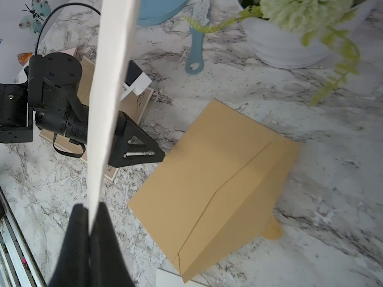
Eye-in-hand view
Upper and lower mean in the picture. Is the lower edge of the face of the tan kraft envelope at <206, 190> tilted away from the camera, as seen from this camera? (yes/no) No
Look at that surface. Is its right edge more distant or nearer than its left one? Nearer
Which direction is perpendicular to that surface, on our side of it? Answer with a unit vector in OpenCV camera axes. x=-0.24, y=-0.37, z=-0.89
